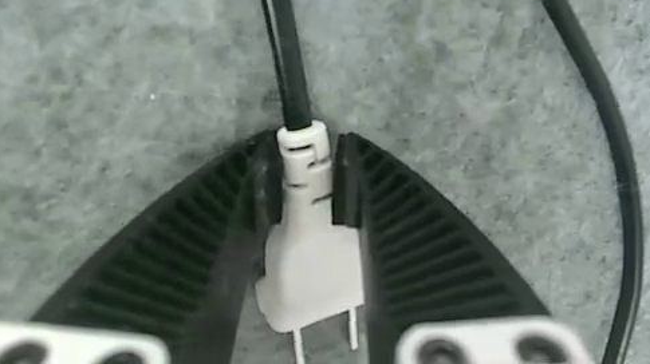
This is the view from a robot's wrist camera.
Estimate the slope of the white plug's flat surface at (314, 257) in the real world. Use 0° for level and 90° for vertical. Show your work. Normal (right, down, forward): (0.32, 0.42, -0.85)
Up: (0.36, 0.47, -0.81)
Result: 4 degrees
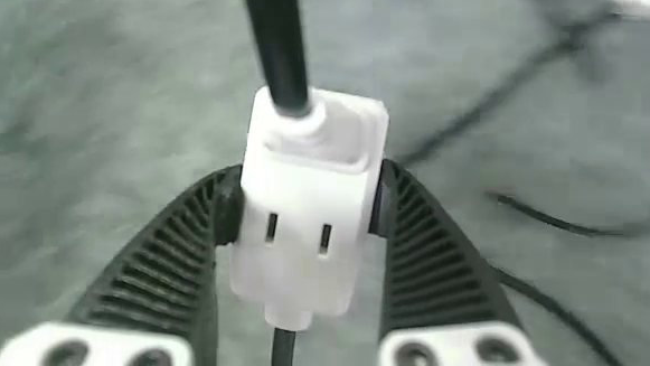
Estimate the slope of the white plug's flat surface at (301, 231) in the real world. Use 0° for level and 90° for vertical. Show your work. Normal (right, down, forward): (-0.11, 0.29, -0.95)
Up: (0.02, 0.02, -1.00)
Result: 18 degrees
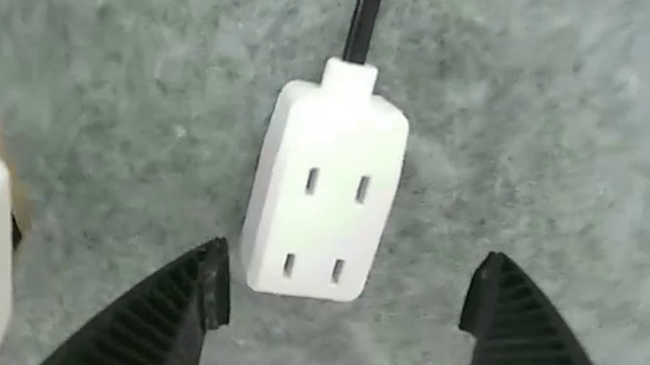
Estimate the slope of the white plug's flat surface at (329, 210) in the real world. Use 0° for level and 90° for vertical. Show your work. Normal (right, down, forward): (0.21, 0.43, -0.88)
Up: (0.19, 0.50, -0.84)
Result: 5 degrees
